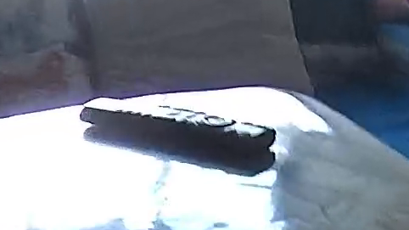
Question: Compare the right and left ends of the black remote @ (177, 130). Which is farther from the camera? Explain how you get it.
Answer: Ends: left (80, 115); right (273, 150)
Axis, right to left (right, down, forward): (-0.85, -0.14, 0.51)
Result: Left

